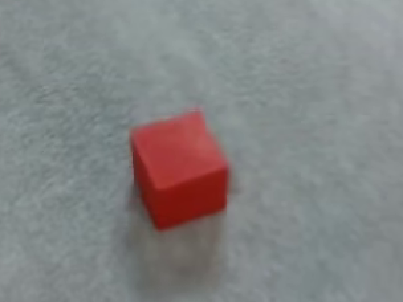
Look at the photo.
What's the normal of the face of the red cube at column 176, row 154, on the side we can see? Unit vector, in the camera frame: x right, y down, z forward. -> x=0.05, y=-0.60, z=-0.79
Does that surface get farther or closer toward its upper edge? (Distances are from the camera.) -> Farther.
